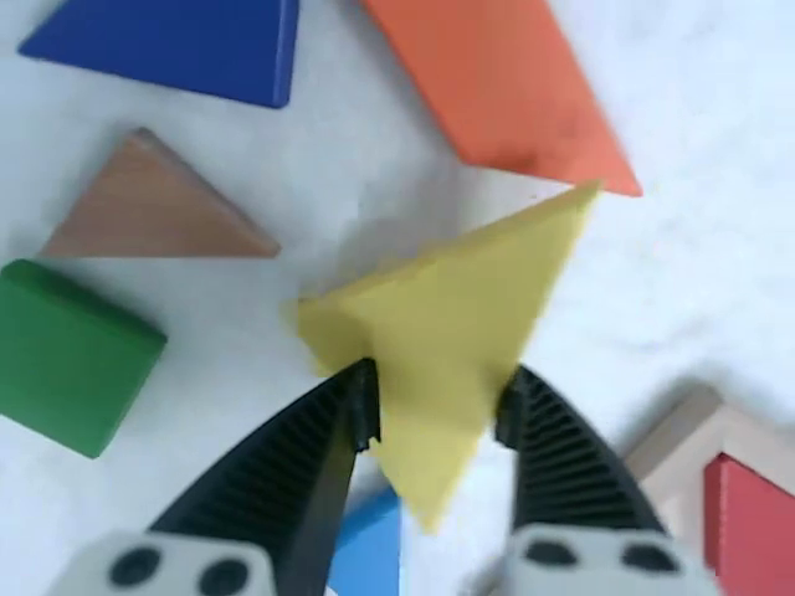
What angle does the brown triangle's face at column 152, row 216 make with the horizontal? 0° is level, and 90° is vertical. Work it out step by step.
Normal (right, down, forward): [-0.05, 0.51, -0.86]
Up: [-0.06, 0.50, -0.86]
Result: 1°

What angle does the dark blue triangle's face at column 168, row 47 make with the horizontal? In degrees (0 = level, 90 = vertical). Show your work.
Normal (right, down, forward): [-0.11, 0.49, -0.86]
Up: [-0.06, 0.50, -0.86]
Result: 3°

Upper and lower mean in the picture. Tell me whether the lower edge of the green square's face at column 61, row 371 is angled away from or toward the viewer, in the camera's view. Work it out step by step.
Normal (right, down, forward): [-0.04, 0.49, -0.87]
Result: away

